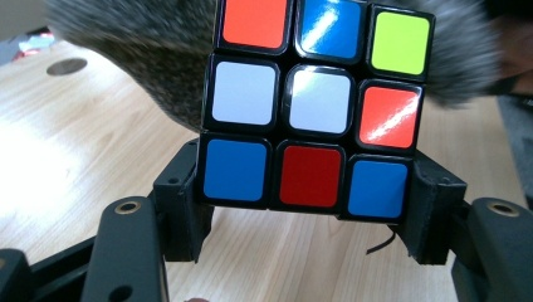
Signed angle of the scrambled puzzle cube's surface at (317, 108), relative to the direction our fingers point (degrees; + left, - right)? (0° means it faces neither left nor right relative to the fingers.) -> -3
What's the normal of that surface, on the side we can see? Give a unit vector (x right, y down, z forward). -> x=0.06, y=0.14, z=-0.99
